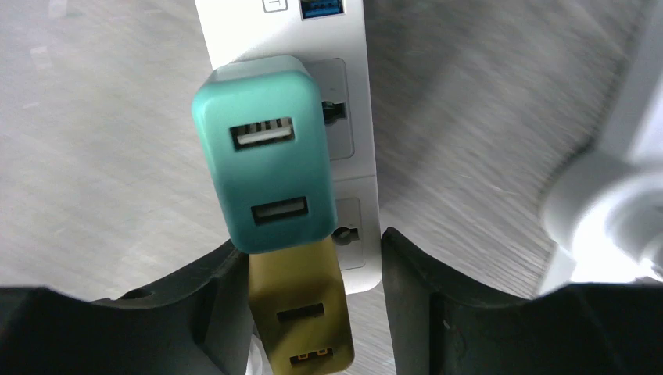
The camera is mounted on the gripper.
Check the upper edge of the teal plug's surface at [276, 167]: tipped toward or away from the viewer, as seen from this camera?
Toward.
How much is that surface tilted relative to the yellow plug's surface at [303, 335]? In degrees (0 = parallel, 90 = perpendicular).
3 degrees.
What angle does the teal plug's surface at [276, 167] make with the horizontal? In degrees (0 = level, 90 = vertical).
11 degrees.
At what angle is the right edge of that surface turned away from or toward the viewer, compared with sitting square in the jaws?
Away by 12 degrees.
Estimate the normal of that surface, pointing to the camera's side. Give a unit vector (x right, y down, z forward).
x=0.21, y=0.41, z=-0.89
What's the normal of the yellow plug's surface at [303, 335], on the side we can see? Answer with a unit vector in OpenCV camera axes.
x=0.20, y=0.36, z=-0.91
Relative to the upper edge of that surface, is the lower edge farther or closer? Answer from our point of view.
Farther.
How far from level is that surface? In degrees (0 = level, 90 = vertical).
12 degrees.
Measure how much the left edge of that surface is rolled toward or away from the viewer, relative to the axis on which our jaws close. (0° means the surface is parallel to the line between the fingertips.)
Toward by 11 degrees.
